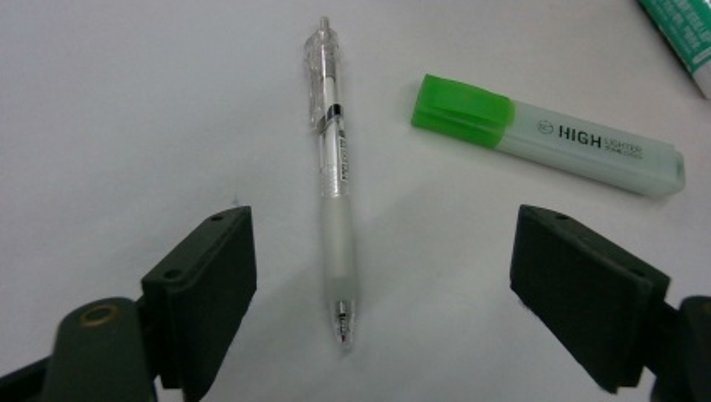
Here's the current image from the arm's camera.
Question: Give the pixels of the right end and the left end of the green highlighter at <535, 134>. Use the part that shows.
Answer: <686, 182> and <417, 97>

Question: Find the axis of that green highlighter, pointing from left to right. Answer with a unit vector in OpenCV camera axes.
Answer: (0.95, 0.31, -0.02)

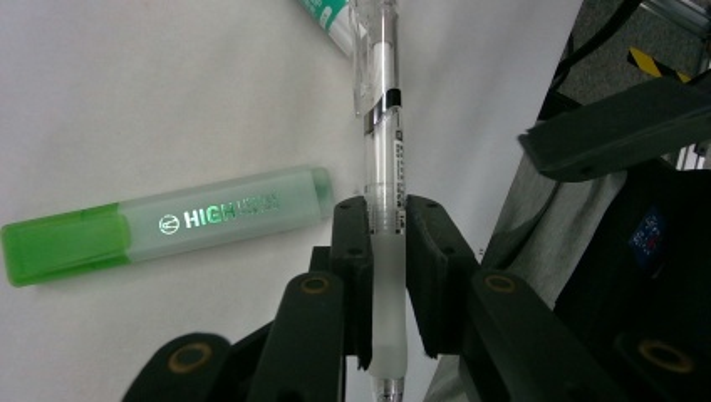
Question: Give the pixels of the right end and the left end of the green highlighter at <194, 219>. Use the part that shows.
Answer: <331, 189> and <4, 261>

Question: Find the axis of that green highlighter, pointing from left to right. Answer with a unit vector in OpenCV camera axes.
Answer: (0.96, -0.22, 0.18)

